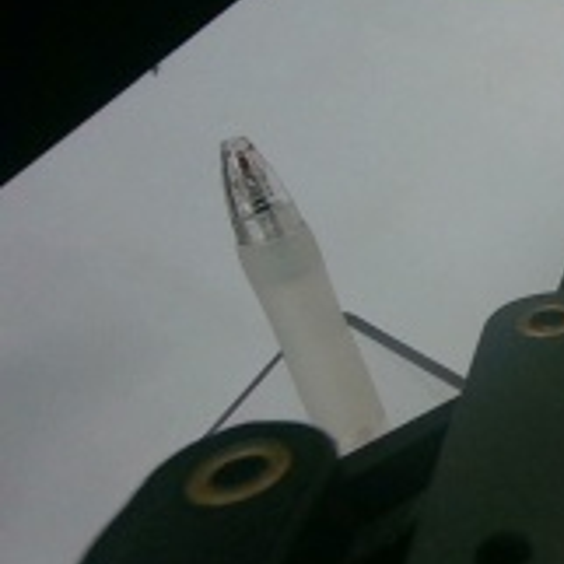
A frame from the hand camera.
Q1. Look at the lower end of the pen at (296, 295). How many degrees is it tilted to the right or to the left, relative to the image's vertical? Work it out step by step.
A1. Ends: lower (361, 445); upper (230, 139)
Result: 23° to the right

